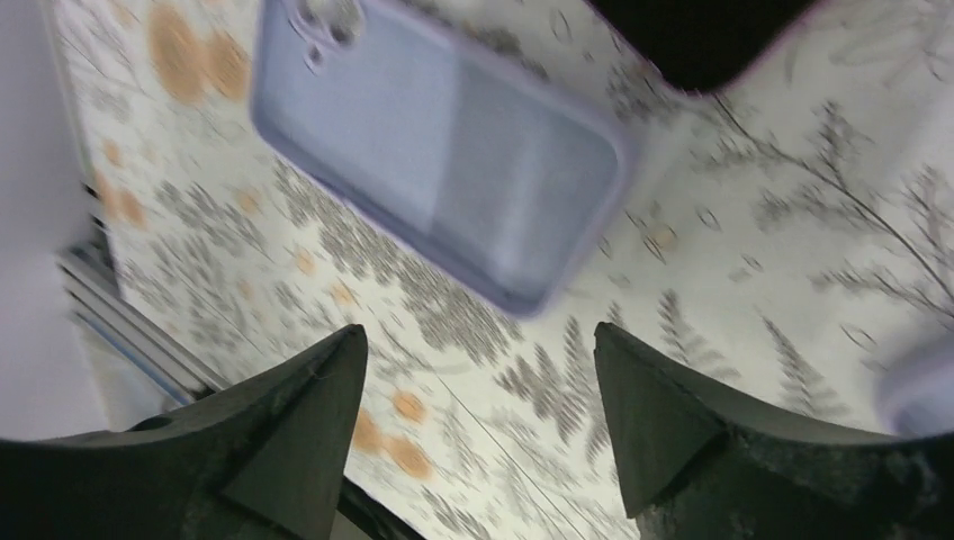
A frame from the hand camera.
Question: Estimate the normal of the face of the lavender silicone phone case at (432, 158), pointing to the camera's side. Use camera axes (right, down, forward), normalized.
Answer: x=-0.52, y=0.37, z=-0.77

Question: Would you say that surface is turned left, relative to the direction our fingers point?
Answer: Yes.

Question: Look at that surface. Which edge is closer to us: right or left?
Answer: Right.

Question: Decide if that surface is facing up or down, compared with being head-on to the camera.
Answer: Down.

